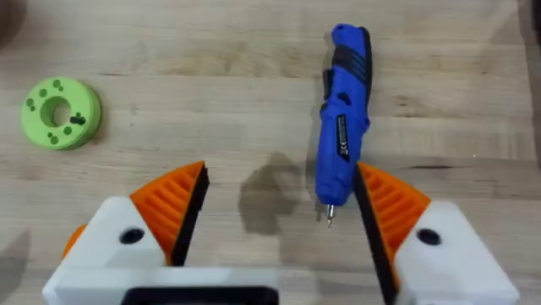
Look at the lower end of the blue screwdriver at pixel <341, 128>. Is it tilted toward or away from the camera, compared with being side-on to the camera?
toward the camera
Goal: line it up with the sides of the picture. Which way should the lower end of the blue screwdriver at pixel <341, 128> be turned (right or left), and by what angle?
turn it right by 8 degrees
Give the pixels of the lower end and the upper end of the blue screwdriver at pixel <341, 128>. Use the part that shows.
<327, 226> and <356, 24>
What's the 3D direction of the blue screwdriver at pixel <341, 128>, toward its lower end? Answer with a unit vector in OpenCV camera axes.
x=-0.17, y=0.98, z=-0.12
